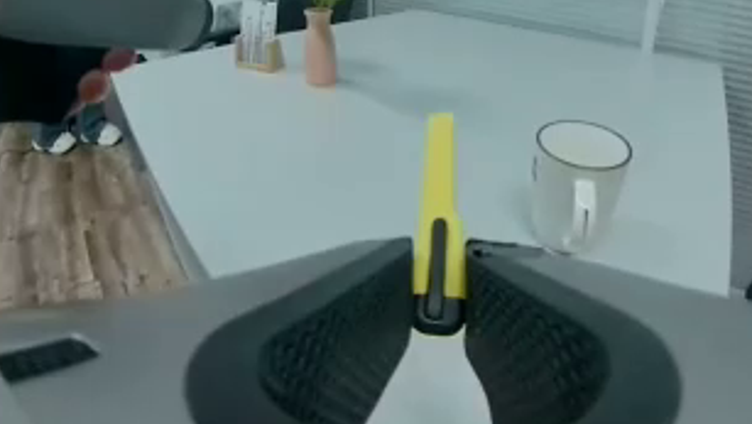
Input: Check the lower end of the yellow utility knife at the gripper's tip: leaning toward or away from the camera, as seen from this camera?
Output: toward
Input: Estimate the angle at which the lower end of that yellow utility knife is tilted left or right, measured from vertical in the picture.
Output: 1° left
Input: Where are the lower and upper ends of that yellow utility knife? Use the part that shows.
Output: (437, 334) and (441, 113)
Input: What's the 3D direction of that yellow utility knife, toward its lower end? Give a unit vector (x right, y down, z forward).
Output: (-0.16, 0.71, -0.69)
